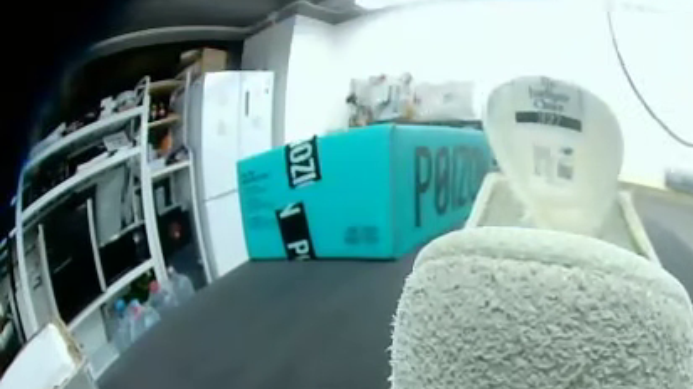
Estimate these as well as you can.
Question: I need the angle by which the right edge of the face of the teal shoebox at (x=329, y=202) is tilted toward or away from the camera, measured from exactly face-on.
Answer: toward by 40 deg

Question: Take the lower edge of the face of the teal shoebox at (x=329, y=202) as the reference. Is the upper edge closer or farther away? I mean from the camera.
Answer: closer

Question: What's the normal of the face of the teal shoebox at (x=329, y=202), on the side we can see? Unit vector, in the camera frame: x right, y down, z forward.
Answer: x=-0.59, y=0.16, z=-0.79

